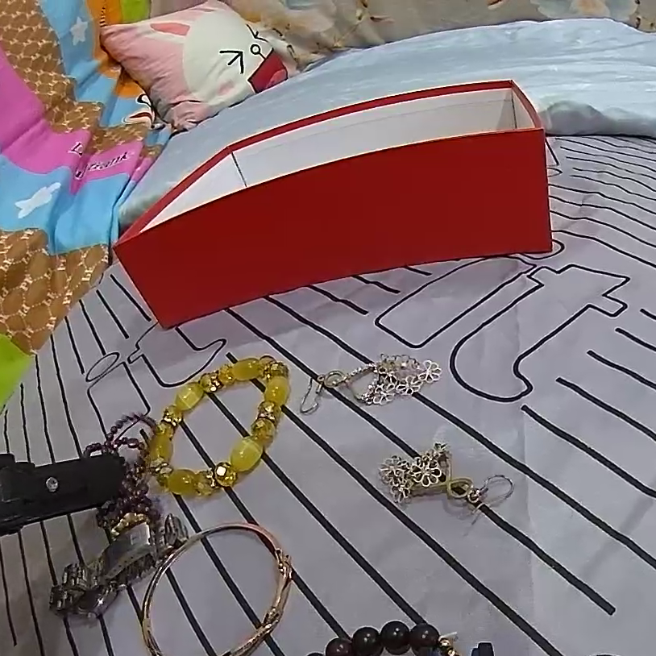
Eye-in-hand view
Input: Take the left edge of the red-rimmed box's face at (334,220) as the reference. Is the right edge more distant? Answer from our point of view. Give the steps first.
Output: Normal (right, down, forward): [-0.17, 0.63, -0.76]
Result: No
